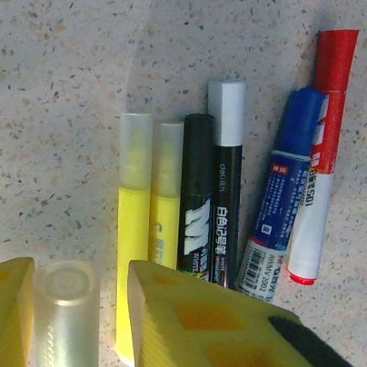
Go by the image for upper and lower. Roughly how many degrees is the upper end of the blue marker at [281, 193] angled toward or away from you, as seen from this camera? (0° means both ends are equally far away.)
7 degrees toward me.
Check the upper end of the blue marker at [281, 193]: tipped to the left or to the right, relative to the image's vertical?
To the right.
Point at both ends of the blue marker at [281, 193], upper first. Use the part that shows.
[309, 88] and [252, 297]
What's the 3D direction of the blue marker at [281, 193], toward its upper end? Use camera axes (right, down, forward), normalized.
x=0.23, y=-0.96, z=-0.15
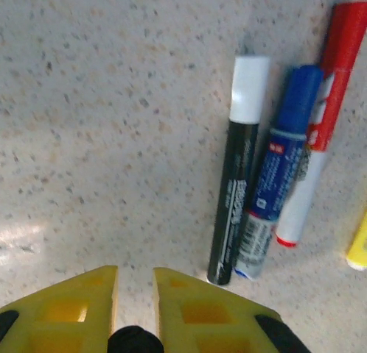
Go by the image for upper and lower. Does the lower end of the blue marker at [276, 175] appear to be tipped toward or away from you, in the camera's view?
Away from me.
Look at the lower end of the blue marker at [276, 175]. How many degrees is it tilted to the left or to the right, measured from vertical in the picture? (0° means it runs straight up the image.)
17 degrees to the left.
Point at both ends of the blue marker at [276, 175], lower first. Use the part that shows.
[245, 276] and [309, 65]
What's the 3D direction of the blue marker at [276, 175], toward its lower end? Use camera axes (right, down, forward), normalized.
x=-0.19, y=0.94, z=0.28
